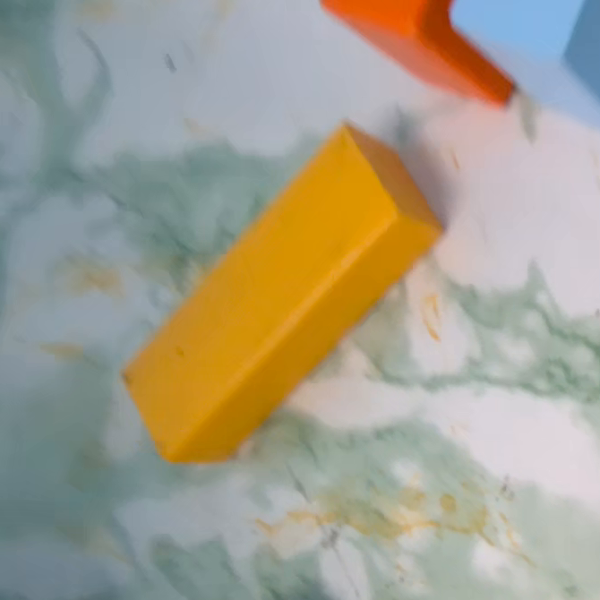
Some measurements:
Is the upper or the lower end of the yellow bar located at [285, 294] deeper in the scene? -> Lower
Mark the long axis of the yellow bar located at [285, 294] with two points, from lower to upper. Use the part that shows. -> [139, 446] and [408, 165]
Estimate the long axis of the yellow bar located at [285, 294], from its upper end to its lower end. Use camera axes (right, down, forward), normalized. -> (-0.56, 0.67, 0.49)
